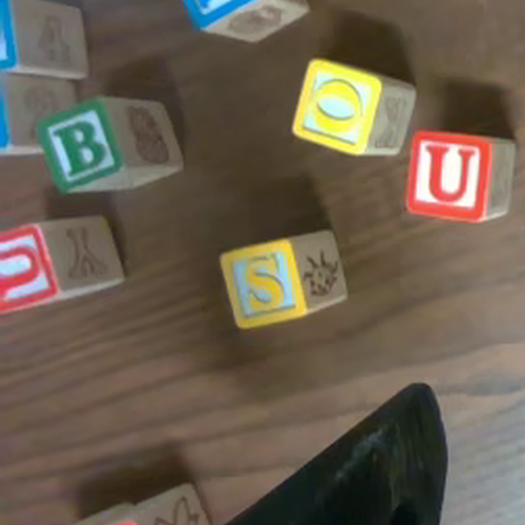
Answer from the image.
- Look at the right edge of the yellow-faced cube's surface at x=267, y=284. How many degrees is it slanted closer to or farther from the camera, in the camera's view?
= closer by 35 degrees
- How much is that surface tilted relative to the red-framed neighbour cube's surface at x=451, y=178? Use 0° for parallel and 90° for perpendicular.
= 1 degree
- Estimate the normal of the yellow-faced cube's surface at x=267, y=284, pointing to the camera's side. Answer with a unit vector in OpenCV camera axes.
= [-0.58, 0.15, -0.80]
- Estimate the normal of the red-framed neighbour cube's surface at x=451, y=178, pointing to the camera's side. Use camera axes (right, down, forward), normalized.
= [-0.57, 0.14, -0.81]
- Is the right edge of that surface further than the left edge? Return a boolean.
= false
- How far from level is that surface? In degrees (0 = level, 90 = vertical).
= 1 degree
